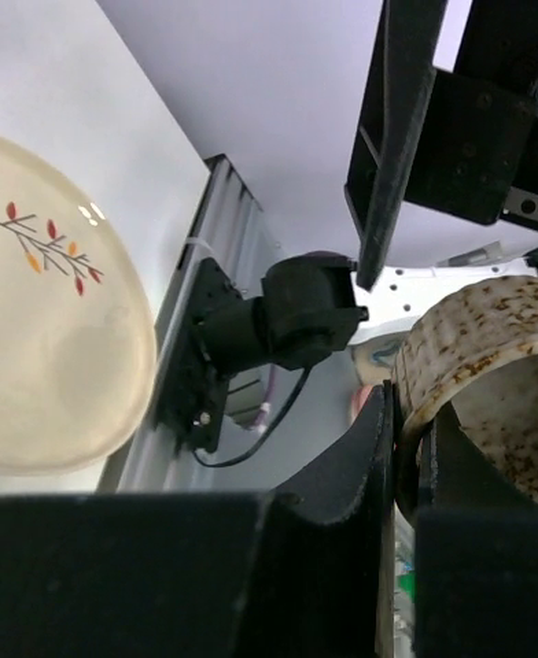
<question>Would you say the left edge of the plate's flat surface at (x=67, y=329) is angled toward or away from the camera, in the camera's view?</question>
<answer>Toward</answer>
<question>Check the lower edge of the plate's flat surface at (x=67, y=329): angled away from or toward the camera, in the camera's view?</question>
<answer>Toward</answer>
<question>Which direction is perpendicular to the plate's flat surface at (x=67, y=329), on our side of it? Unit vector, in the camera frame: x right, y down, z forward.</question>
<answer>[0.87, -0.27, -0.41]</answer>
